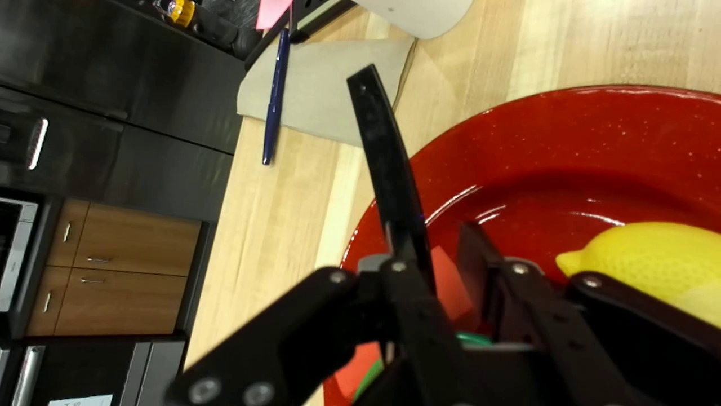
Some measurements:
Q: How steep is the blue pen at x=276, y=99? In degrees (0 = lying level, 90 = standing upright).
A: 0°.
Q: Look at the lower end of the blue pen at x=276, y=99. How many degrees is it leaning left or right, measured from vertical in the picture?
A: 8° left.
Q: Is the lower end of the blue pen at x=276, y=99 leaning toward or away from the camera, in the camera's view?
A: Toward the camera.
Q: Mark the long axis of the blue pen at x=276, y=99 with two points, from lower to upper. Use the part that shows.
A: x=266, y=165 and x=286, y=28
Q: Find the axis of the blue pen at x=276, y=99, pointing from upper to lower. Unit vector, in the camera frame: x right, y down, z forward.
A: [-0.10, 0.98, -0.18]
